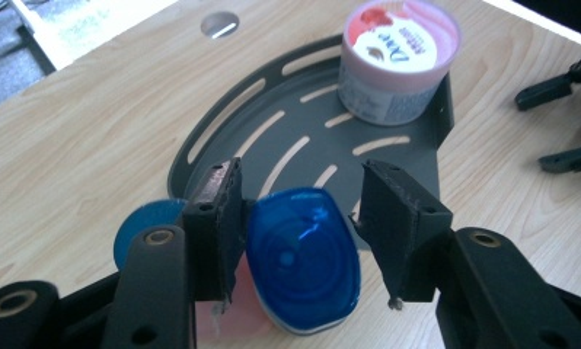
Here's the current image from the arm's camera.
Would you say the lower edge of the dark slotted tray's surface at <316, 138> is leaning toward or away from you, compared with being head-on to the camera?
toward
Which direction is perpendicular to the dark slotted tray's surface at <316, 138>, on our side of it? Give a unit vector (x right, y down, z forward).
(-0.03, -0.46, -0.89)
